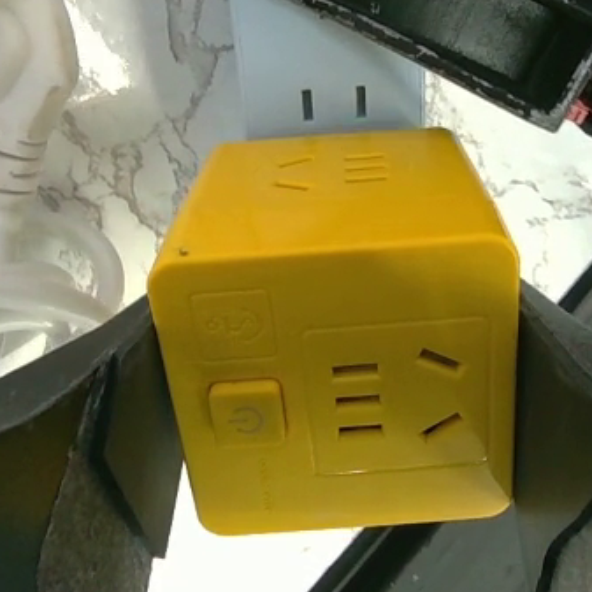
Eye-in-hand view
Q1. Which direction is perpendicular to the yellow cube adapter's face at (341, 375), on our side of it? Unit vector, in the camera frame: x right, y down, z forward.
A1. [-0.03, 0.43, -0.90]

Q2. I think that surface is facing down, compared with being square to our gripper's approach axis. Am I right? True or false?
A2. false

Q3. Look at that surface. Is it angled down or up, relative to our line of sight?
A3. down

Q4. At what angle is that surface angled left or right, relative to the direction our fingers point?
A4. 3 degrees right

